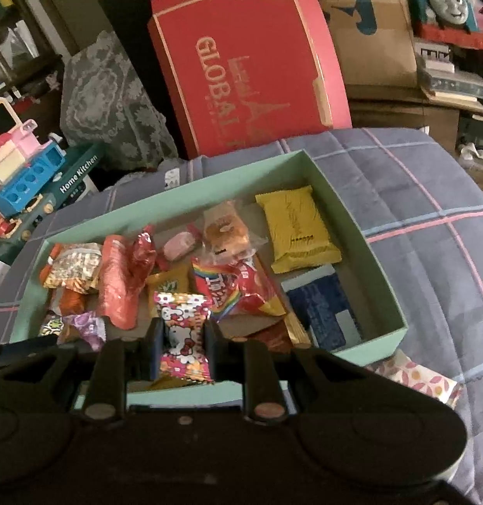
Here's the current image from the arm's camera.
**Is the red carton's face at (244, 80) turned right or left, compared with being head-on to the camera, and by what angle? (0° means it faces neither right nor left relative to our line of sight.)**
Left by 9°.

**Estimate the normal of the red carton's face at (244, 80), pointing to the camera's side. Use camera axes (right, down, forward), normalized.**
[-0.19, 0.52, -0.83]

